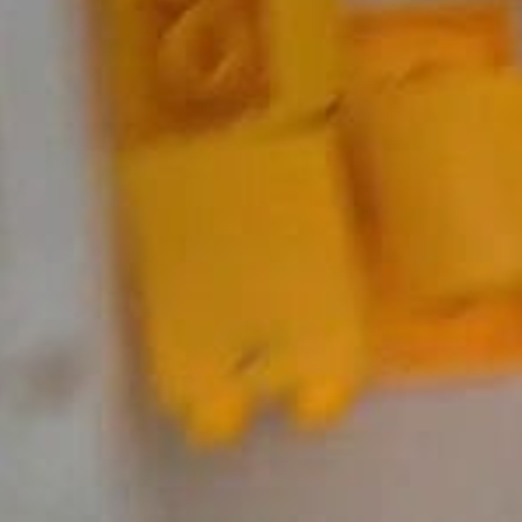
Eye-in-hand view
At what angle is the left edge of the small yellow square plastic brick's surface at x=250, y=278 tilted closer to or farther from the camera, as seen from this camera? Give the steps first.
Normal (right, down, forward): [0.03, -0.19, -0.98]
Result: closer by 1°

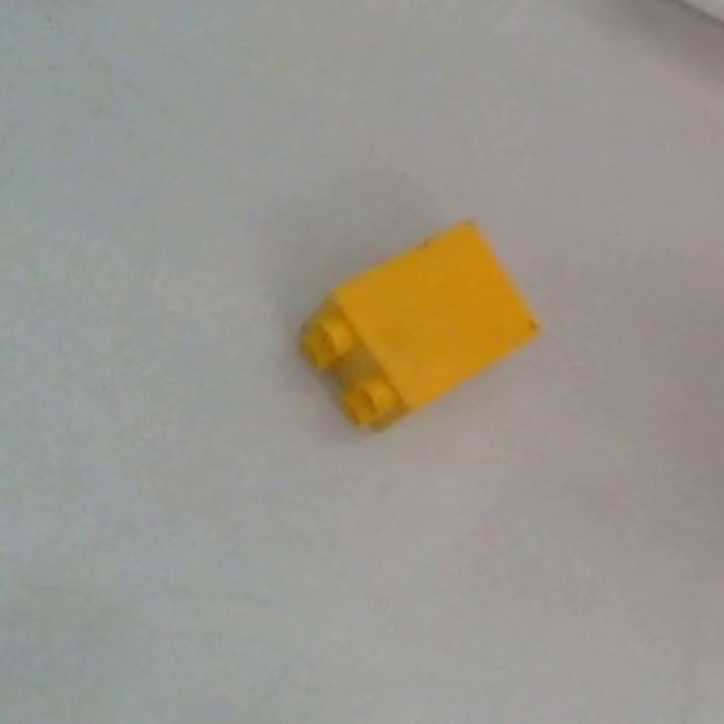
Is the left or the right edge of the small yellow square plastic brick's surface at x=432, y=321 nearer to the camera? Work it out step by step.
Normal (right, down, forward): [0.22, -0.21, -0.95]
Result: left

